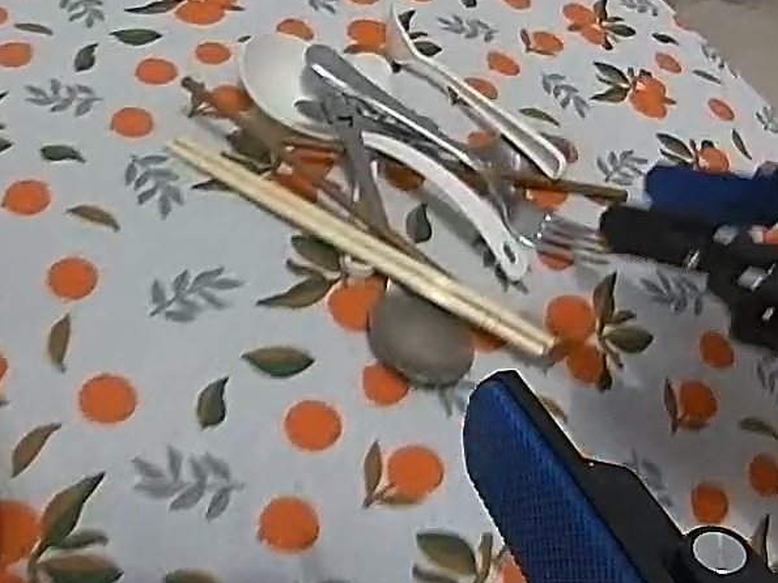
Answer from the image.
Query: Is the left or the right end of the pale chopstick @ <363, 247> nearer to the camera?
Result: Right
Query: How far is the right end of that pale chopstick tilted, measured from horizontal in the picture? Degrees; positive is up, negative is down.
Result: -29
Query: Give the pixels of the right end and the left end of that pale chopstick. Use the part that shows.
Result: <552, 350> and <172, 144>
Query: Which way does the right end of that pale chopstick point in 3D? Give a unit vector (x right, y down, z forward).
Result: x=0.87, y=0.48, z=-0.12
